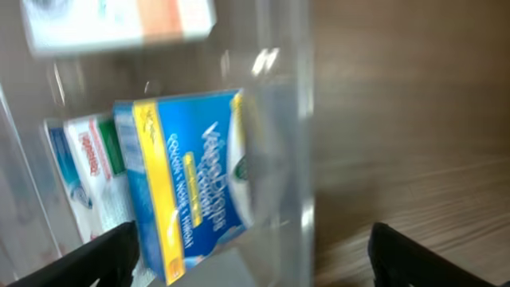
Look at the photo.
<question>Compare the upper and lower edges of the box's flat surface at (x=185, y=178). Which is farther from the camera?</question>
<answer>lower</answer>
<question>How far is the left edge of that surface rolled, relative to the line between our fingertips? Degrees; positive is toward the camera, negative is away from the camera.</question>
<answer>45</answer>
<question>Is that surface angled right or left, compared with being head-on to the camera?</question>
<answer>right</answer>
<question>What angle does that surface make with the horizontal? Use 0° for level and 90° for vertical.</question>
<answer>22 deg</answer>
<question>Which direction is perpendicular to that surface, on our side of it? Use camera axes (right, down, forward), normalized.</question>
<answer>[0.70, 0.18, -0.69]</answer>
